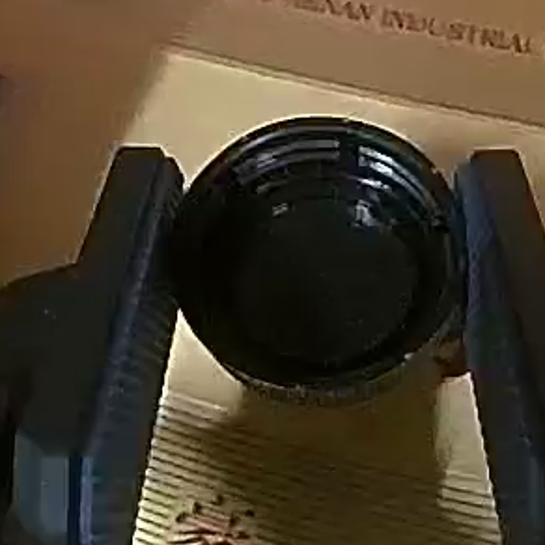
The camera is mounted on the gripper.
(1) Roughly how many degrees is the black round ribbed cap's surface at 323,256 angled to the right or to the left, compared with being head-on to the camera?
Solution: 7 deg left
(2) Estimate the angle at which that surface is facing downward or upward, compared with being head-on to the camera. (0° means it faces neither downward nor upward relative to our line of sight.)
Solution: 3 deg down
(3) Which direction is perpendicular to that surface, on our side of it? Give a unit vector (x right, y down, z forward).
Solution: [-0.16, 0.07, -0.98]
